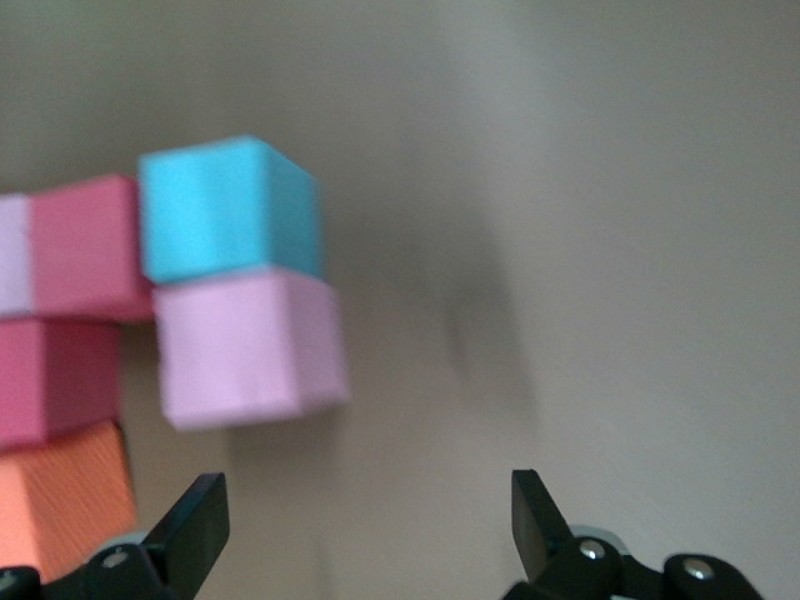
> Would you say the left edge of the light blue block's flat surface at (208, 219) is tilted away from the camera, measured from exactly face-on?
yes
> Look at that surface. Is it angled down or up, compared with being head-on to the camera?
up
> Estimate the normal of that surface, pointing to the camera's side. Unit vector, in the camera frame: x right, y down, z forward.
[-0.23, -0.10, -0.97]
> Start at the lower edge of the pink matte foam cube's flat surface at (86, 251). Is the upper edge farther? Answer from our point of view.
yes
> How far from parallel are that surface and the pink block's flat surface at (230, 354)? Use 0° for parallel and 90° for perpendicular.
2 degrees
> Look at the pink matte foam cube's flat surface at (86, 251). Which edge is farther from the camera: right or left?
left
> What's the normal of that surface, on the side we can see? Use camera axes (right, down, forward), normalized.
[-0.21, -0.08, -0.97]
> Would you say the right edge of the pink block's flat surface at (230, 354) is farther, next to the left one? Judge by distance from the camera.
no
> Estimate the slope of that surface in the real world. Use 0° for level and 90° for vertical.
1 degree
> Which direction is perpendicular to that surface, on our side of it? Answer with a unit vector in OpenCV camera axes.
[-0.23, -0.10, -0.97]
